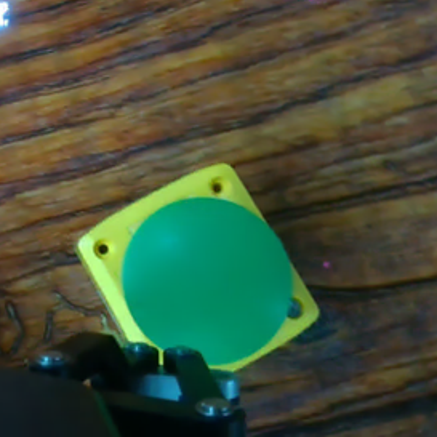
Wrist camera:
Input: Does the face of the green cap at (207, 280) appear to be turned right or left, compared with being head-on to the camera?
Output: Right
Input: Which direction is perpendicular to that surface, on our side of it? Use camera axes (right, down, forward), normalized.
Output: [0.17, -0.02, -0.98]
